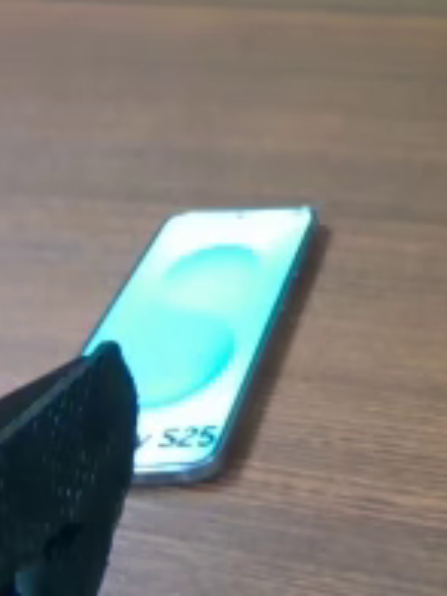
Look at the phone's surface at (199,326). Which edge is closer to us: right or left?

right

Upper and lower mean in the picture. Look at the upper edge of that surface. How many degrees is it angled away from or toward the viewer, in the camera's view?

52 degrees away

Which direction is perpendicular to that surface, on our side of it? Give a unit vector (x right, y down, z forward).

x=-0.24, y=-0.77, z=-0.59

